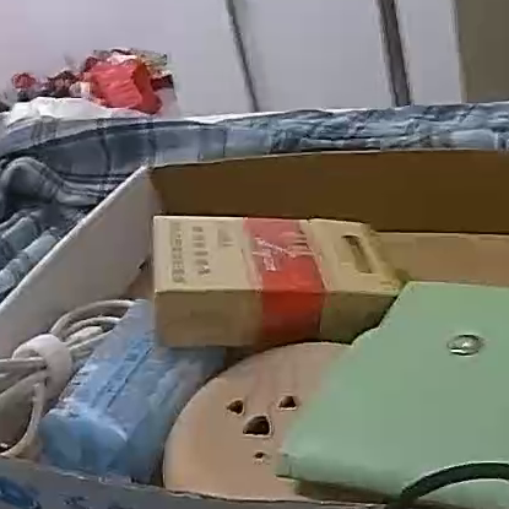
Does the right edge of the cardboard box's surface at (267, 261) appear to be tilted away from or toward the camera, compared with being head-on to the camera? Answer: Away
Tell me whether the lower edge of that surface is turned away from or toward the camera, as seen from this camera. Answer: Toward
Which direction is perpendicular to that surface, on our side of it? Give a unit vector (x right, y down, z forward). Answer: x=0.11, y=-0.87, z=-0.47
